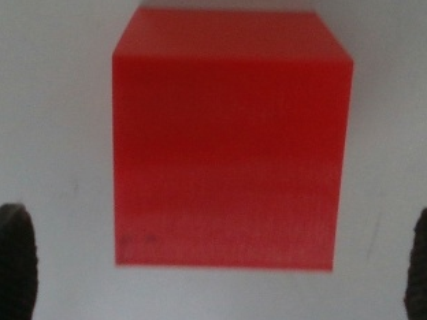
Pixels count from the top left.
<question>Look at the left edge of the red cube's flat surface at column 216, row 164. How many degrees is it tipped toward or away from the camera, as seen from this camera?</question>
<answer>3° toward</answer>
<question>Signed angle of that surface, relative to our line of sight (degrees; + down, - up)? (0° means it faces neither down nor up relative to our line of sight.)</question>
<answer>20</answer>
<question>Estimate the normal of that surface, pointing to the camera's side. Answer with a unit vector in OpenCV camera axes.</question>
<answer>[0.04, 0.34, -0.94]</answer>
